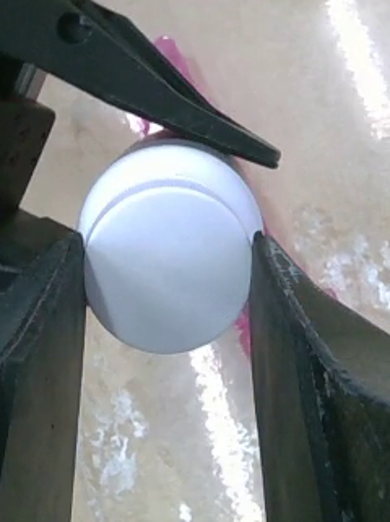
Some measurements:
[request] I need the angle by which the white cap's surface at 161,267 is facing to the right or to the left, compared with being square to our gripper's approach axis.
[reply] to the right by 2 degrees
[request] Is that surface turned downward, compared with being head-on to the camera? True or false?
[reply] true
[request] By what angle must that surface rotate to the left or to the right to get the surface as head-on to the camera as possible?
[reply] turn it to the left by 1 degree
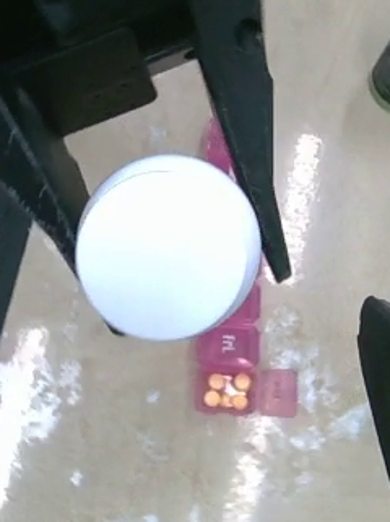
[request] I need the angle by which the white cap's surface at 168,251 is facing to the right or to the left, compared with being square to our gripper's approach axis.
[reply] to the left by 1 degree
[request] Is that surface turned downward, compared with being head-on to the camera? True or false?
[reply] true
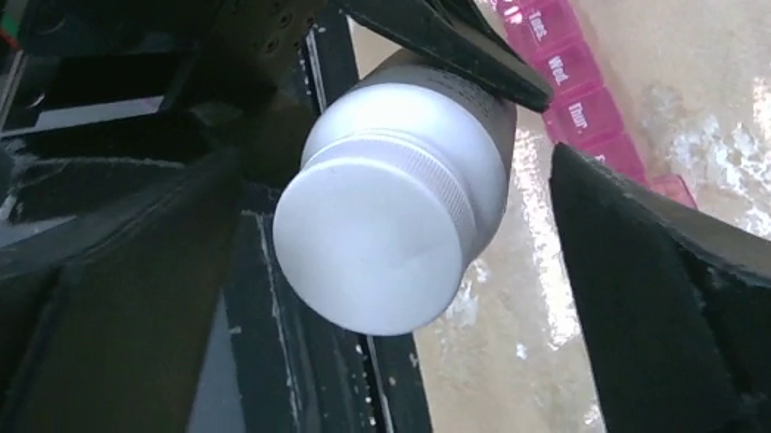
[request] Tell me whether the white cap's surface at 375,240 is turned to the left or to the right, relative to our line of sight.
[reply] to the left
